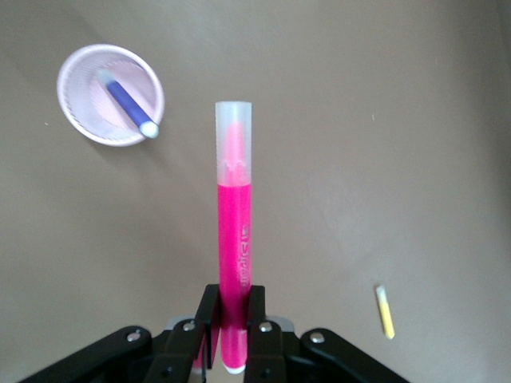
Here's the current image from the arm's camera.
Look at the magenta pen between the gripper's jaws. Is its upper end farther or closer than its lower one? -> closer
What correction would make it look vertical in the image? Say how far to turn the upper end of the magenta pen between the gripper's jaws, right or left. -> 0 deg
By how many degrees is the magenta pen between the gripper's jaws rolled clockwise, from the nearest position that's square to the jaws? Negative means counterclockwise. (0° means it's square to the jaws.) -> 1
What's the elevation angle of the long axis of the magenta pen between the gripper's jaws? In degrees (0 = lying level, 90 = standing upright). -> 4 deg
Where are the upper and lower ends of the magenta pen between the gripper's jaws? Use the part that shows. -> x=233, y=101 and x=235, y=373
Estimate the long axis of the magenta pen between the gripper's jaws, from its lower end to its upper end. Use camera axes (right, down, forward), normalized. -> x=0.01, y=-0.97, z=-0.24
